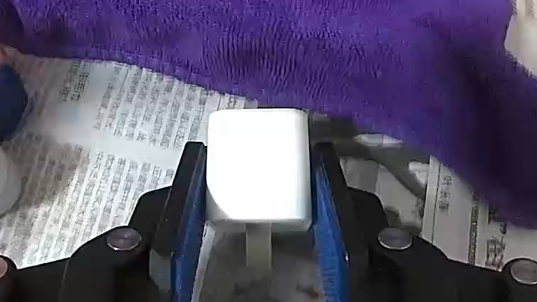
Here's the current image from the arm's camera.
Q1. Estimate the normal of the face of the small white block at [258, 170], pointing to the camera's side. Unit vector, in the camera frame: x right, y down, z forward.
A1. (-0.05, -0.24, -0.97)

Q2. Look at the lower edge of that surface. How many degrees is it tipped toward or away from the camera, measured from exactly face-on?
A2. toward the camera by 11°

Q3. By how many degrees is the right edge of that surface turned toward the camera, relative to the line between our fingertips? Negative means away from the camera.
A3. 4

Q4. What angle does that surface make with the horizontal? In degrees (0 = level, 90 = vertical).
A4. 5°

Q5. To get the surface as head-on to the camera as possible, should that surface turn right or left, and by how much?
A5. turn it right by 4°

